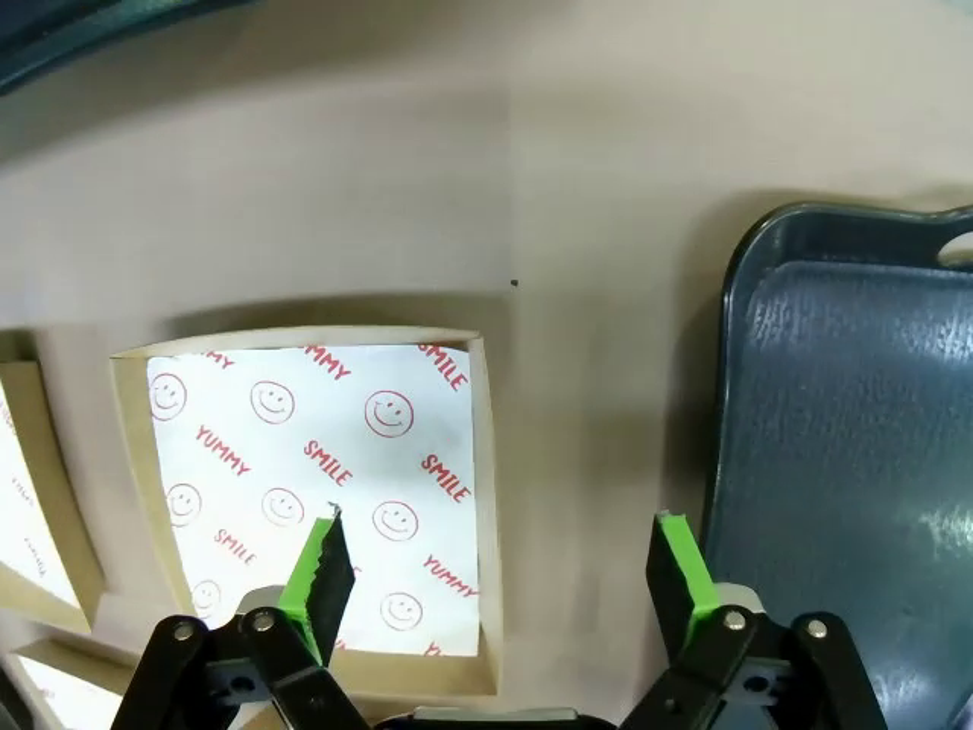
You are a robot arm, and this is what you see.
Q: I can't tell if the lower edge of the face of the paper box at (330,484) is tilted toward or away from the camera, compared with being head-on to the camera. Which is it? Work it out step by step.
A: Normal (right, down, forward): (-0.04, 0.25, -0.97)
Result: Away
